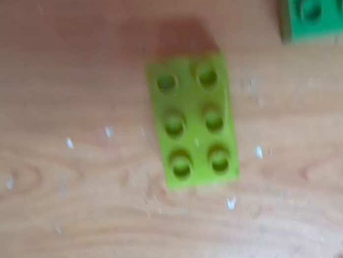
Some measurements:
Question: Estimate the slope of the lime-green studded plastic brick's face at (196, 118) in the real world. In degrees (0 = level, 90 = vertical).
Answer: 4 degrees

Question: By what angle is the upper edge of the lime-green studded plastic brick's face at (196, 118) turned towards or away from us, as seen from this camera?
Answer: towards by 1 degree

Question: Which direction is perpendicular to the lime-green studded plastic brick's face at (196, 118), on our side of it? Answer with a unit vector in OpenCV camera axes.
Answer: x=-0.08, y=0.05, z=-1.00

